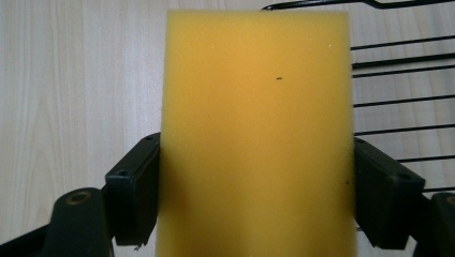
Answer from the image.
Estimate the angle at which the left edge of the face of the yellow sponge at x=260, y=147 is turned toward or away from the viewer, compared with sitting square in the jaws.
1 degree away.
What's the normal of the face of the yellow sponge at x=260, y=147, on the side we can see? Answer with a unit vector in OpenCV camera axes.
x=0.00, y=-0.08, z=-1.00
